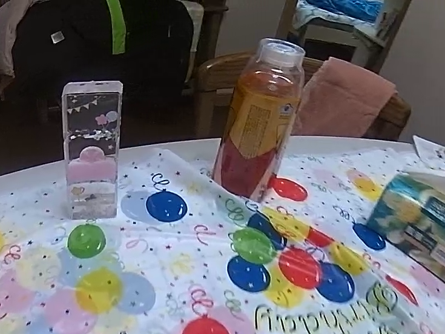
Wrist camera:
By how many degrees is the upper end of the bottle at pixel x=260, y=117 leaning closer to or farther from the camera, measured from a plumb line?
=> 7 degrees farther
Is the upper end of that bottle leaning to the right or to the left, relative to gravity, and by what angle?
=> 1 degree right
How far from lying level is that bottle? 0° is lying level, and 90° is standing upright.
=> 82 degrees
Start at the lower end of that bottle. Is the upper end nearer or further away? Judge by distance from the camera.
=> nearer
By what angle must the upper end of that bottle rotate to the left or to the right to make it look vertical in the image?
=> turn it 17 degrees left
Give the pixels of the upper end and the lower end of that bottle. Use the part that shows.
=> x=285, y=41 and x=237, y=195
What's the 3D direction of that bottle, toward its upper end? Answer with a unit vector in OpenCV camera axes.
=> x=0.22, y=-0.87, z=-0.43
